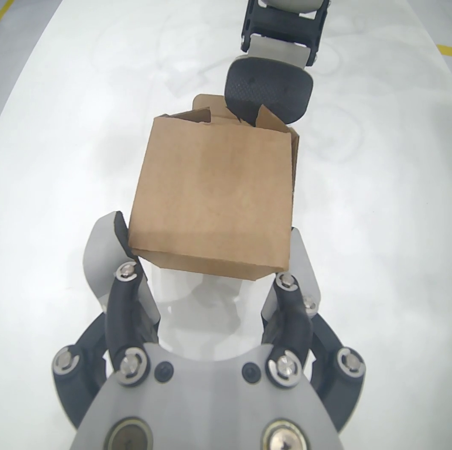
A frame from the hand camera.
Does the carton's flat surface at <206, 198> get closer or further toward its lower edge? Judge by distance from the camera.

Closer.

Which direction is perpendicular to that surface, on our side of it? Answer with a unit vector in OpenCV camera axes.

(0.05, -0.34, -0.94)

